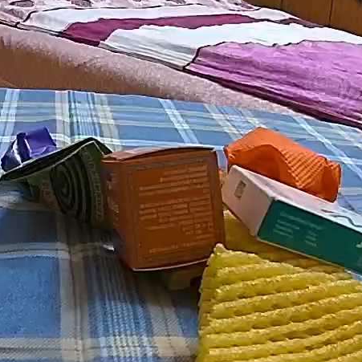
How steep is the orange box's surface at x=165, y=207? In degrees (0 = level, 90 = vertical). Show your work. Normal (right, down, forward): x=0.29, y=0.05, z=-0.96
Up: x=0.17, y=-0.89, z=-0.41
Result: 66 degrees
